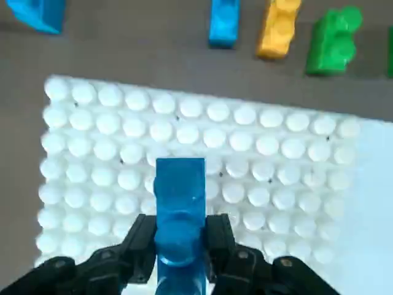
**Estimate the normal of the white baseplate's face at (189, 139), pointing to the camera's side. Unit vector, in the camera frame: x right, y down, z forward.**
(-0.01, 0.12, -0.99)

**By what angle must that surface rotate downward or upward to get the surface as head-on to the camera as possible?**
turn it 5° upward

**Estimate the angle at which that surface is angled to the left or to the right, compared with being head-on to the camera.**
2° to the left

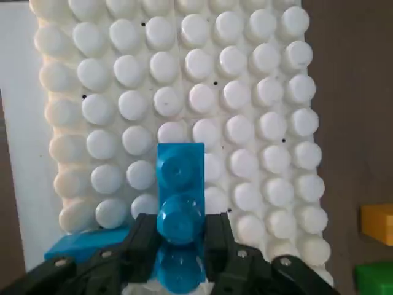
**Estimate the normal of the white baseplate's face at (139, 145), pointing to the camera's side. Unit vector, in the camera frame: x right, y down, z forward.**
(0.07, 0.02, -1.00)

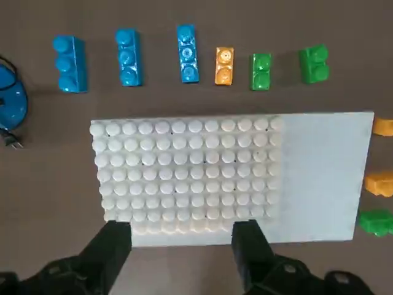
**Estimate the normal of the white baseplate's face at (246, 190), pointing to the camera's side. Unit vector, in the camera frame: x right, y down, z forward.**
(0.06, 0.24, -0.97)

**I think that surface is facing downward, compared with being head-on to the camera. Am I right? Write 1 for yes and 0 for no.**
1

